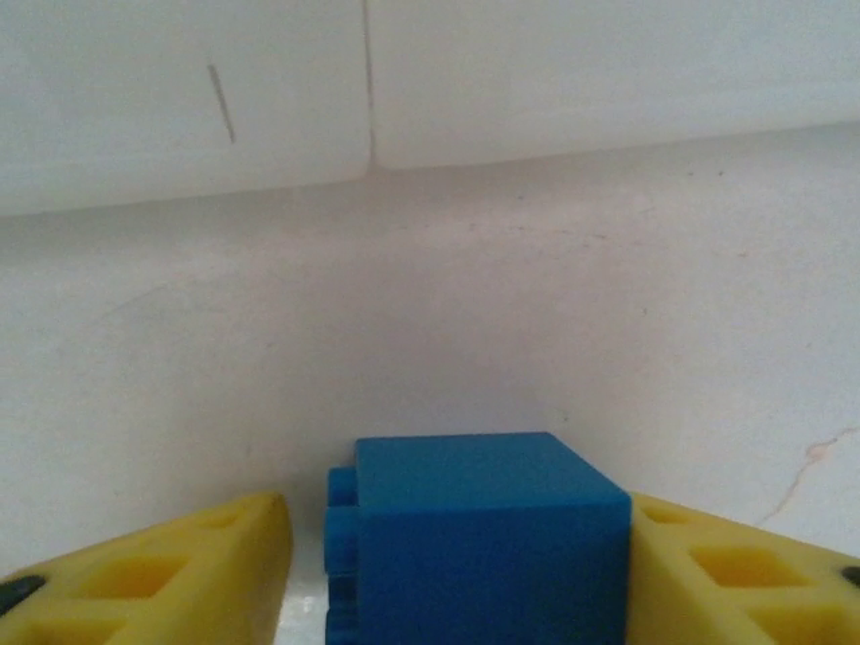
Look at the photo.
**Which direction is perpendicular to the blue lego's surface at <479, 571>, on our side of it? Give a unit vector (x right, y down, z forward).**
[0.12, 0.07, -0.99]

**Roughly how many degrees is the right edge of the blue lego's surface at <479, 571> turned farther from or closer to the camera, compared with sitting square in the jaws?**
Farther by 8°

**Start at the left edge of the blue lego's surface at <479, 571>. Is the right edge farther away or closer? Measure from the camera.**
Farther away

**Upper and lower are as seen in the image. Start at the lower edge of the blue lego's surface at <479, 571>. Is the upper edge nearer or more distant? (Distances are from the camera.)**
Nearer

